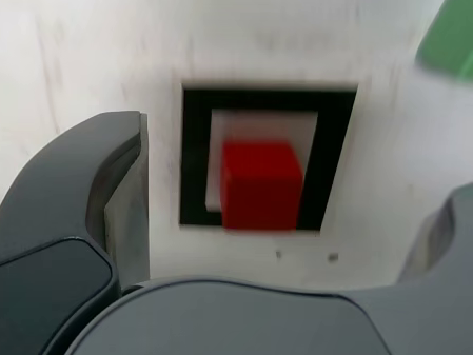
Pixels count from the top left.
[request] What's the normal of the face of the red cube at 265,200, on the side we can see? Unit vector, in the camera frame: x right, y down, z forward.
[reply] (0.10, 0.54, -0.83)
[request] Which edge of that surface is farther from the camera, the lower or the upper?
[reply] the lower edge
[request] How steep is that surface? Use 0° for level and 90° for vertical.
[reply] 0 degrees
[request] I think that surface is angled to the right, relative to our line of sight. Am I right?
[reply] yep
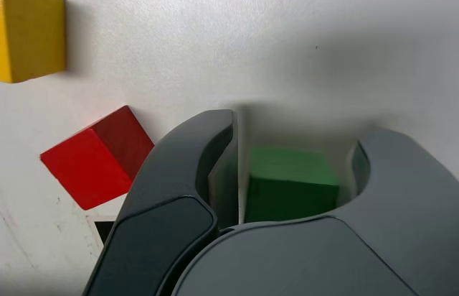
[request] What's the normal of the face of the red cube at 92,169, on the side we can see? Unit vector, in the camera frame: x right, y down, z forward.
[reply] (-0.08, 0.41, -0.91)
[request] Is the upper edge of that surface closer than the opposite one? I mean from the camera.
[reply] yep
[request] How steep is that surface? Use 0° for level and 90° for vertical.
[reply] 2 degrees
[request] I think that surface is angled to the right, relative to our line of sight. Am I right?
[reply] nope
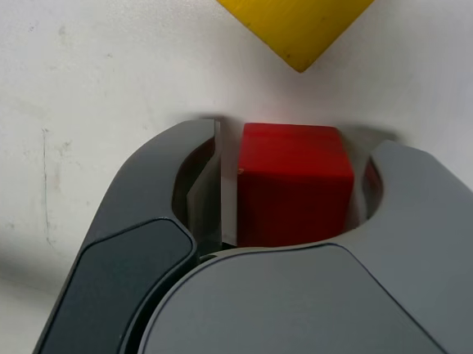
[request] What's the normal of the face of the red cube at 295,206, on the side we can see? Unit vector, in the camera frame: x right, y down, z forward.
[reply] (-0.12, 0.49, -0.87)
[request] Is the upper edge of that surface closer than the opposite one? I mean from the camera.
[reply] yep
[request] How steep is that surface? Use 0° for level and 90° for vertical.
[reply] 5 degrees
